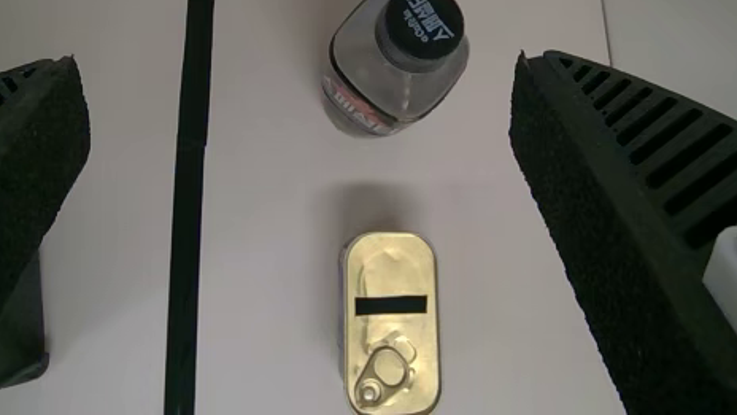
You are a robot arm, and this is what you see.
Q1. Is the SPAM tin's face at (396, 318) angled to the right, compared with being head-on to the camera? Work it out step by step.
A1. Normal (right, down, forward): x=0.14, y=-0.03, z=-0.99
Result: Yep

